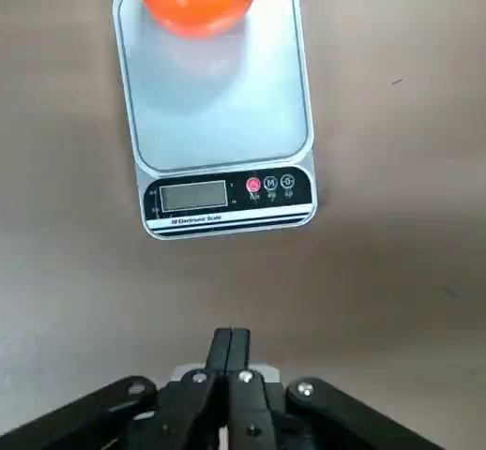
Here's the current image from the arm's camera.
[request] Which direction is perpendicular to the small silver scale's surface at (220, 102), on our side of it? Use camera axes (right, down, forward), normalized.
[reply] x=0.06, y=0.06, z=-1.00
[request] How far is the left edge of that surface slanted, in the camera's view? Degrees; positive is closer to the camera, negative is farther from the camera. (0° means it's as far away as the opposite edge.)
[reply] 0
